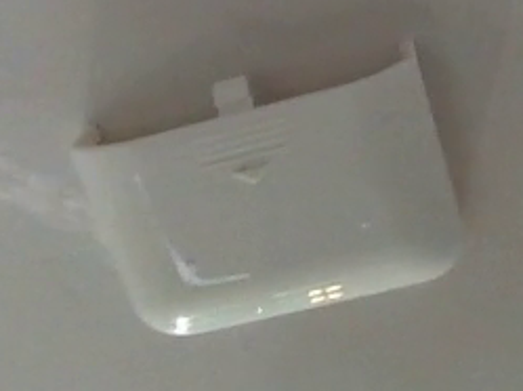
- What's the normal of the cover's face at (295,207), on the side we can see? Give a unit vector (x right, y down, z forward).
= [0.02, 0.42, -0.91]
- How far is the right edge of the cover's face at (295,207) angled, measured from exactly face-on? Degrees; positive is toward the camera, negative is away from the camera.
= -4
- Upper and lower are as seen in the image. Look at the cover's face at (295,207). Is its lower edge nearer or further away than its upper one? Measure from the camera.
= Further away.
